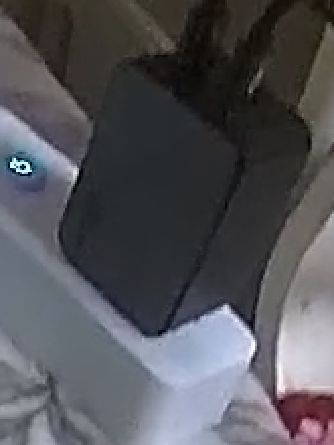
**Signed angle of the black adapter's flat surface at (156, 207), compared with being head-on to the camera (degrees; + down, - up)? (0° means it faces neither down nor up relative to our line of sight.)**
19

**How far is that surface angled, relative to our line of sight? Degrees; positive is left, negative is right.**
35

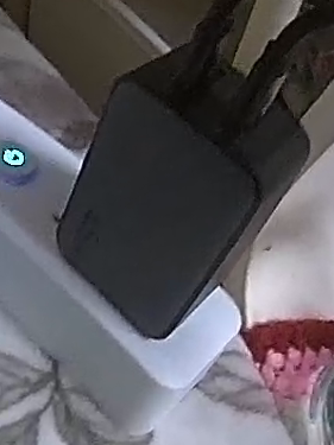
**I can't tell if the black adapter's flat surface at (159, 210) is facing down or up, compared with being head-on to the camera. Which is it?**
down

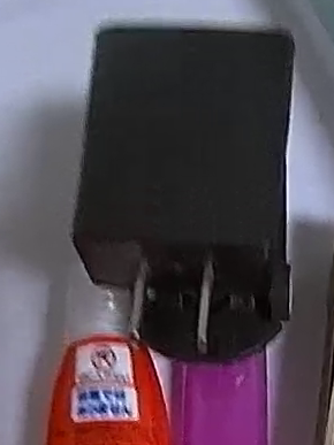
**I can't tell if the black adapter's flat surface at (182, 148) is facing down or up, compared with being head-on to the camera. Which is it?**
up

